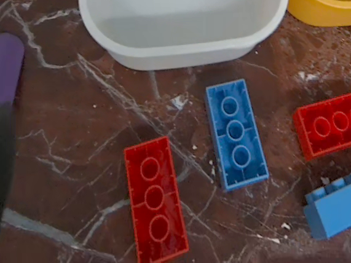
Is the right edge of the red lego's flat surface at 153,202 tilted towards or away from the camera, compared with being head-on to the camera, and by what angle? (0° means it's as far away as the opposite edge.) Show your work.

Normal (right, down, forward): x=0.03, y=-0.24, z=-0.97
Result: 0 degrees

